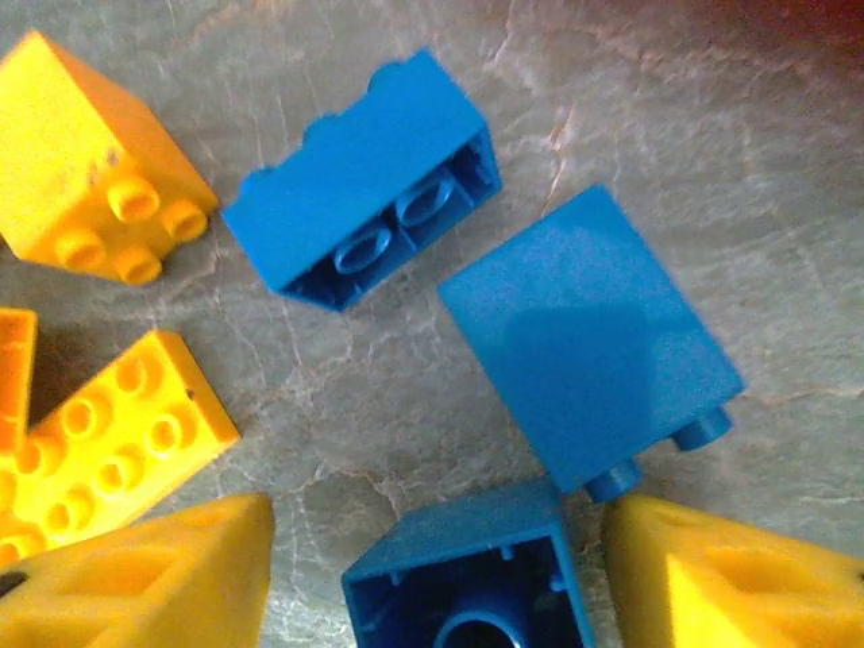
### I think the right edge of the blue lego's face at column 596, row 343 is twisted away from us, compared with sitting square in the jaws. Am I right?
No.

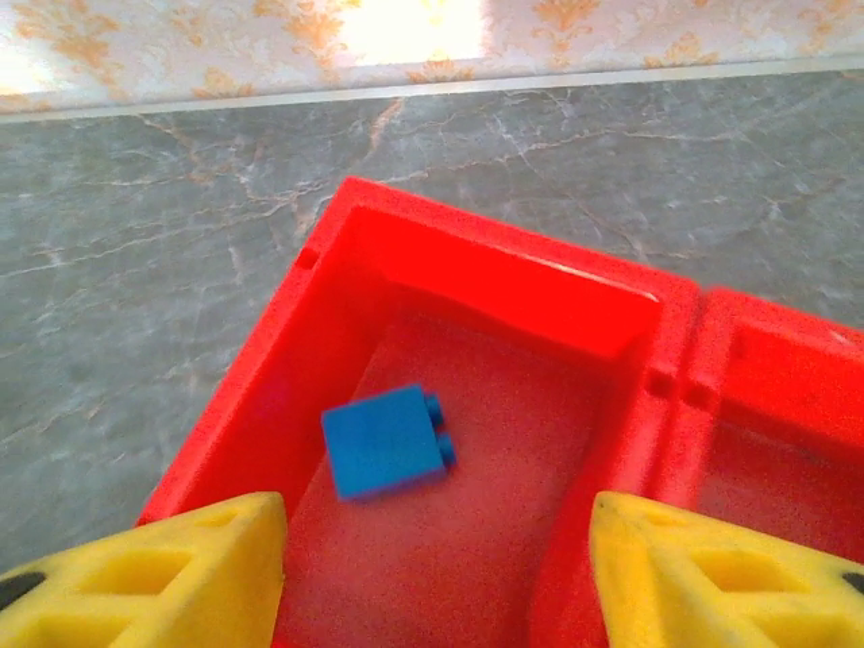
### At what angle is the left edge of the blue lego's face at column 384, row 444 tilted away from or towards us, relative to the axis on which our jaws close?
Away from us by 5°.

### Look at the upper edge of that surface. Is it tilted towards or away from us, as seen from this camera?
Away from us.

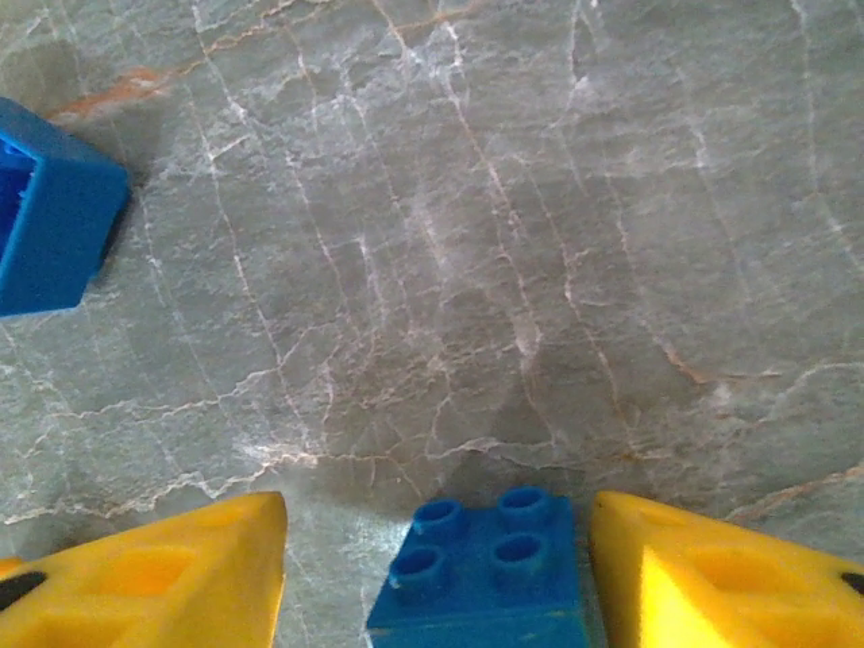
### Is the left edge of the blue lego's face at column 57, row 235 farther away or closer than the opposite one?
Closer.

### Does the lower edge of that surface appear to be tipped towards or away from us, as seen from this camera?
Away from us.

